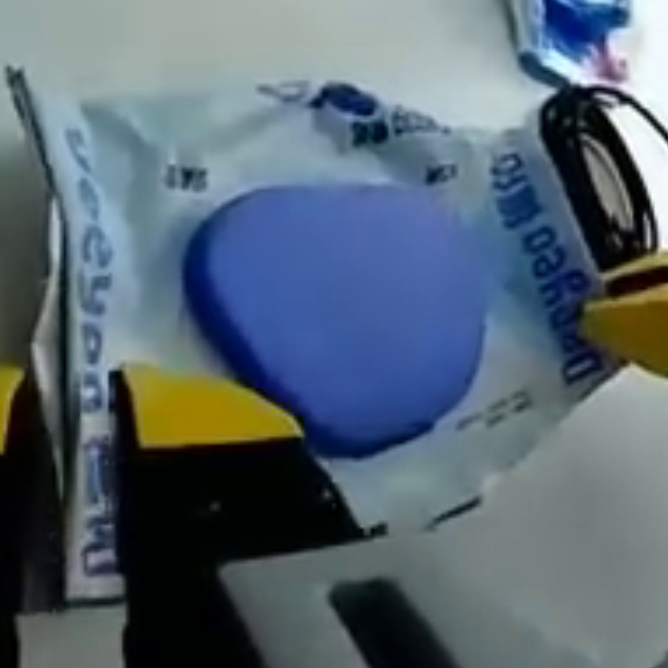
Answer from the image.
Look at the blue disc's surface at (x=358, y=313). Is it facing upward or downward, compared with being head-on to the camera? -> Up.
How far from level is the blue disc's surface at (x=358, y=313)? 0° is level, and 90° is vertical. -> 3 degrees.
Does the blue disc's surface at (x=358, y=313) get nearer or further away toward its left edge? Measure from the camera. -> Nearer.
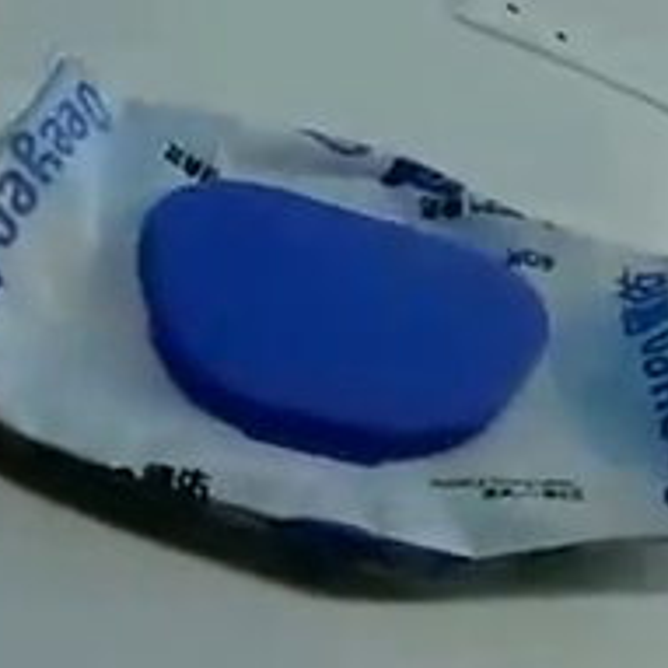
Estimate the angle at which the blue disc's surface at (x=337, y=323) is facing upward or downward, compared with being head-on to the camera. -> 43 degrees up.
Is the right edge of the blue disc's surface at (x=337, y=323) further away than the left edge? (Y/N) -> Y
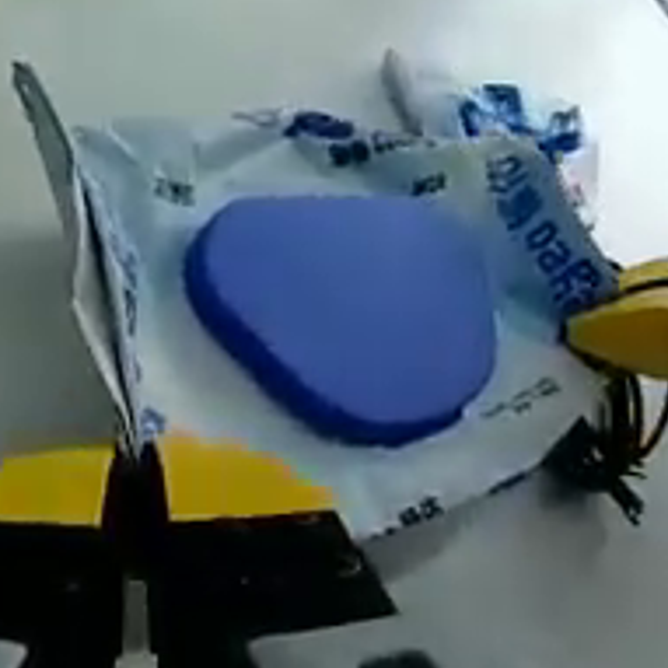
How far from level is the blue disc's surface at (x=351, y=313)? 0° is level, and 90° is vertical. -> 3 degrees.
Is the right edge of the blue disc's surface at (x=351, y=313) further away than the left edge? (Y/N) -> Y
